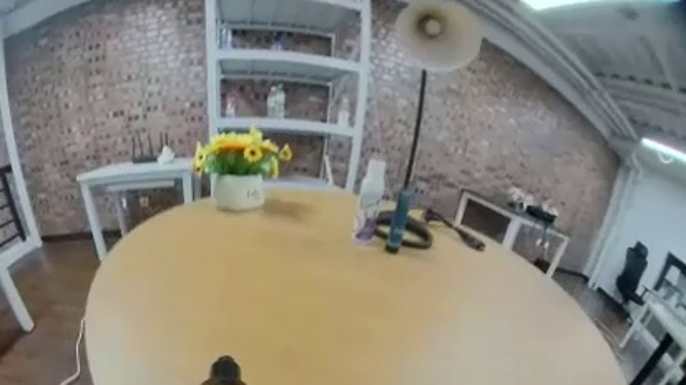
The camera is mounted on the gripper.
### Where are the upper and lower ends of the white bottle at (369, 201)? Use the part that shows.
(377, 159) and (360, 242)

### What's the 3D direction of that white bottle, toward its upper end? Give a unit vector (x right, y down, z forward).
[0.16, -0.98, -0.07]

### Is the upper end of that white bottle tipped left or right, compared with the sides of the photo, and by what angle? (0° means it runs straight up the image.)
right by 12 degrees

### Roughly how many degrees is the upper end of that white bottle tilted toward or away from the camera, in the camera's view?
toward the camera by 5 degrees

